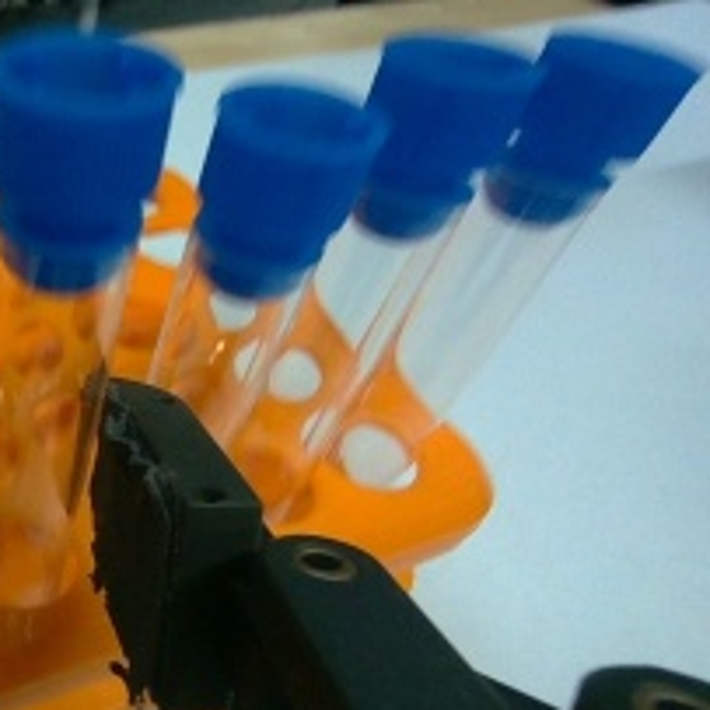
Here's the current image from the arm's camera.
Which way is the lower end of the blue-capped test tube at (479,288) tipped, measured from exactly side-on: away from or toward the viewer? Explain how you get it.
Ends: lower (361,482); upper (631,43)
Axis, upper to lower (right, down, forward): (-0.30, 0.71, 0.64)
Result: away

